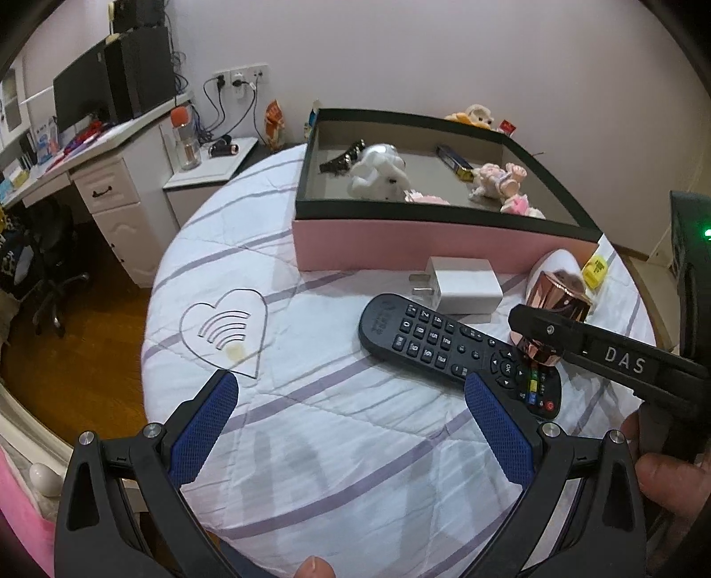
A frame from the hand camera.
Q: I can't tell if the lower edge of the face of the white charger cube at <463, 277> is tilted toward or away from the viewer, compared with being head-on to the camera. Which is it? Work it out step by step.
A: Normal (right, down, forward): [0.04, -0.63, -0.77]
Result: Toward the viewer.
